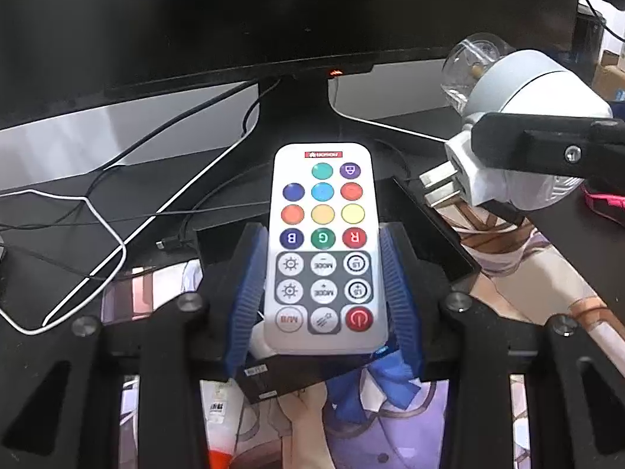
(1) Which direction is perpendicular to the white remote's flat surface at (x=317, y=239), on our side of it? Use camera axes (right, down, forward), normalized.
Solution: [-0.04, -0.40, -0.91]
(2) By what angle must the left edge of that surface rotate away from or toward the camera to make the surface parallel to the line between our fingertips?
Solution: Turn it 2 deg toward the camera
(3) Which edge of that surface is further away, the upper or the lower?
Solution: Upper
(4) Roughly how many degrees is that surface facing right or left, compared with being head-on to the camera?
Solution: 2 deg left
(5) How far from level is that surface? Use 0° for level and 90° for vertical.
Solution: 19 deg
